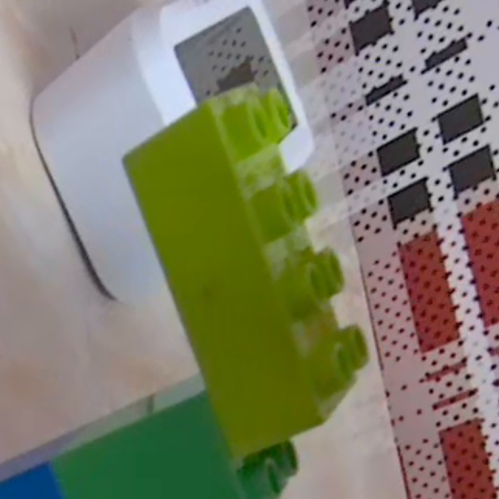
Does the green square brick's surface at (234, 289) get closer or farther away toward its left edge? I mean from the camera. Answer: farther away
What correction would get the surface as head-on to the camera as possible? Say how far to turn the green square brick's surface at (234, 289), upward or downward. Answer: turn it up by 9°
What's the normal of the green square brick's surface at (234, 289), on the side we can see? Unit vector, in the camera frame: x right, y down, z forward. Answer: x=-0.25, y=0.13, z=-0.96
